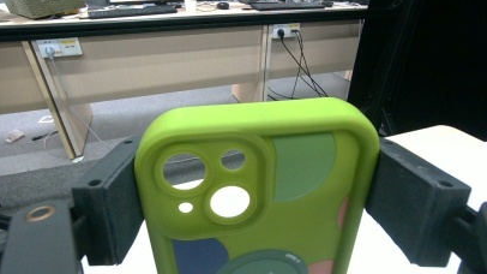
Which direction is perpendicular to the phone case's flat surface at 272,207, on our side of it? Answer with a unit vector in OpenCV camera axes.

[0.12, 0.37, -0.92]

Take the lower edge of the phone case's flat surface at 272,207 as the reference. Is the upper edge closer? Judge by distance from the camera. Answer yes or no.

Yes.

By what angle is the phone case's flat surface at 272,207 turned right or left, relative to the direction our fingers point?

Right by 5°.

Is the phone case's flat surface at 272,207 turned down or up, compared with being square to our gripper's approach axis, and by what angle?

Down by 3°.

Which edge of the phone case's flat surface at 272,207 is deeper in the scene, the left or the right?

The right edge.

